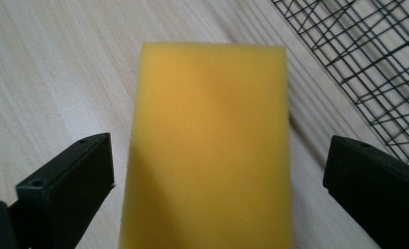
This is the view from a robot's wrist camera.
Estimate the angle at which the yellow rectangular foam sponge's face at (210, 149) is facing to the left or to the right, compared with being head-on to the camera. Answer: 2 degrees right
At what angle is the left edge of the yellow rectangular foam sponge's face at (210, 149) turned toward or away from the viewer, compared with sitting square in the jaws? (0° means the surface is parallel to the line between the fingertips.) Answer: 2 degrees away
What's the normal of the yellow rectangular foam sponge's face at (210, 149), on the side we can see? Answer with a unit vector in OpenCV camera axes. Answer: (0.01, -0.21, -0.98)
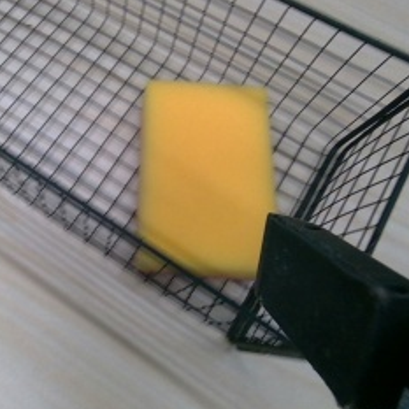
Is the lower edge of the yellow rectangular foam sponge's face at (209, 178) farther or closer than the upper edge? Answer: closer
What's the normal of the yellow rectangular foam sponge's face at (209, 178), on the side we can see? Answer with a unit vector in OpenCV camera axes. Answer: (0.28, -0.31, -0.91)
